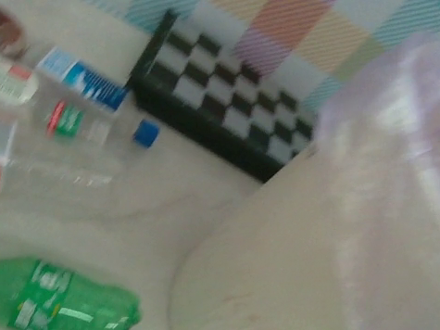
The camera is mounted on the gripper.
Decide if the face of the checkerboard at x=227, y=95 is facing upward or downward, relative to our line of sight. up
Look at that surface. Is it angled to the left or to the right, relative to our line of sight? right
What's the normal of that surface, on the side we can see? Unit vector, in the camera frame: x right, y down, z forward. [0.53, -0.51, -0.68]
